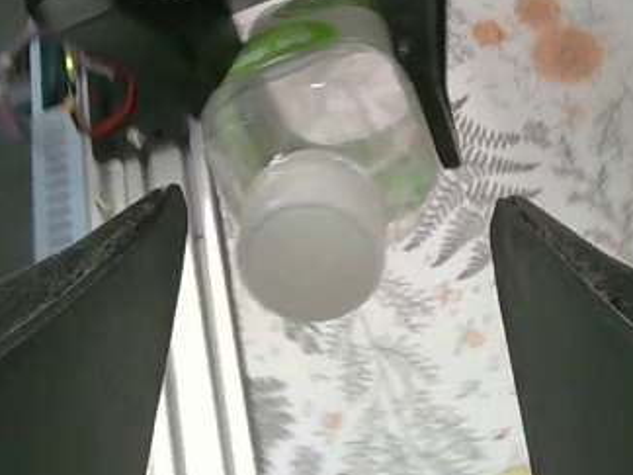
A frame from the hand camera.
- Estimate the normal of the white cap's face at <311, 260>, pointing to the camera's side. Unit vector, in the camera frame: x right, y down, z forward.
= x=-0.03, y=0.42, z=-0.91
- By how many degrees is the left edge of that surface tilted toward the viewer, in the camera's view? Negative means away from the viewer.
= -2
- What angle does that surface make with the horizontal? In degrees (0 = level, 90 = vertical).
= 44 degrees
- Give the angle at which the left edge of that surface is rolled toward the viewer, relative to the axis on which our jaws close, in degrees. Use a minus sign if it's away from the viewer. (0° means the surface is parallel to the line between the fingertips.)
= 1
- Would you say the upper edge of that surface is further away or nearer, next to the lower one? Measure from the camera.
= nearer
